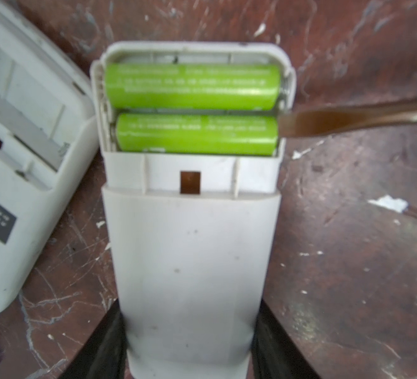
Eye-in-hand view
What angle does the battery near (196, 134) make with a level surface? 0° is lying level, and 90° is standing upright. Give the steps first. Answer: Ends: left (115, 132); right (278, 136)
Axis, right to left (right, down, forward): x=-1.00, y=-0.05, z=0.03
Up: x=-0.12, y=0.40, z=-0.91
Result: 4 degrees
